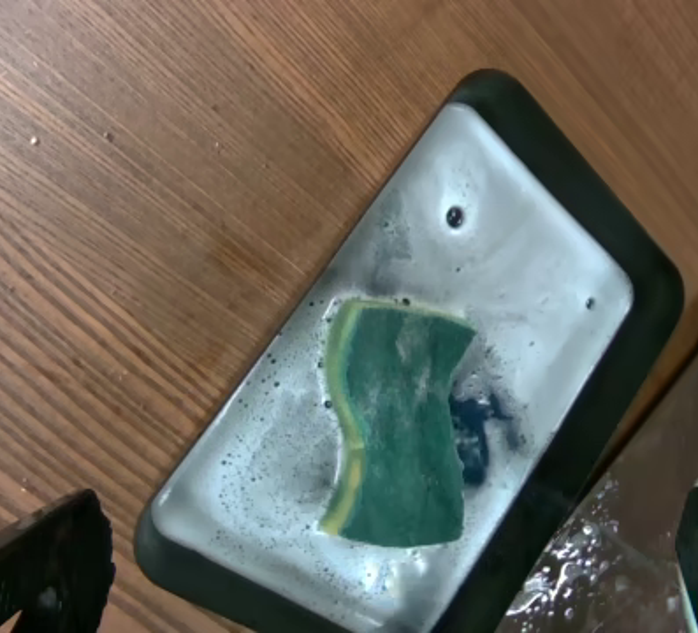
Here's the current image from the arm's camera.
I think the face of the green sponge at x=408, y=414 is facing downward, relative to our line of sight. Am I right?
Yes

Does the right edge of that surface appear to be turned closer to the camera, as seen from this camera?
No

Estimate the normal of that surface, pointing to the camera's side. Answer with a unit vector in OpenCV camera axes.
[0.26, 0.08, -0.96]

